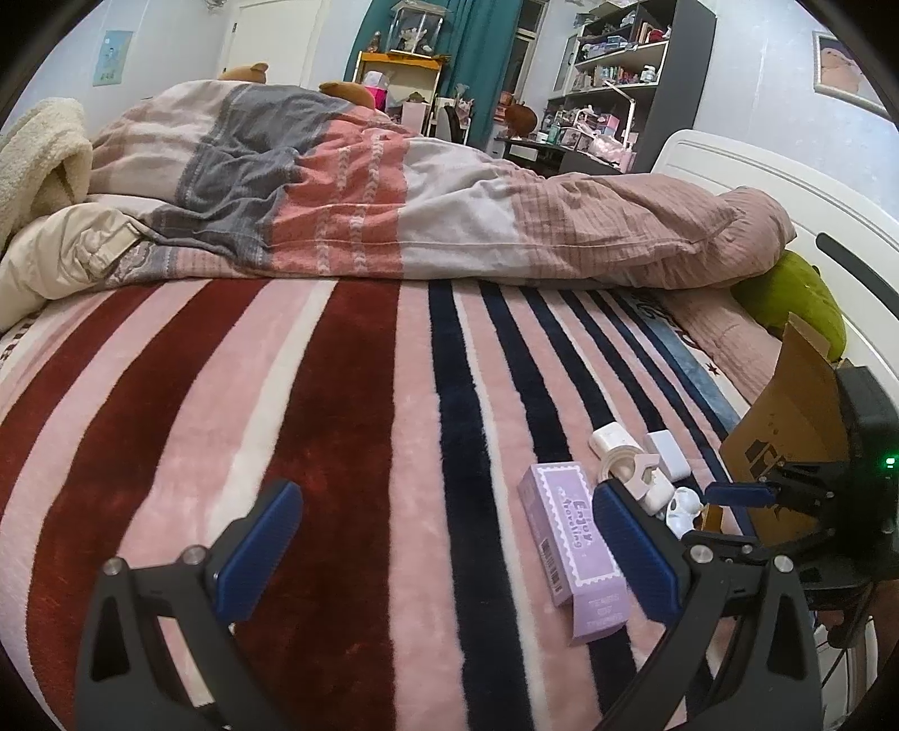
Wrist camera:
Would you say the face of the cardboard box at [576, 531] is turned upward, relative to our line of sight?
yes
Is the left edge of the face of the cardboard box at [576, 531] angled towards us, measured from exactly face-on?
yes
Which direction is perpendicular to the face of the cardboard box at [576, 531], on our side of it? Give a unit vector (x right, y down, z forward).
x=0.20, y=-0.78, z=-0.59
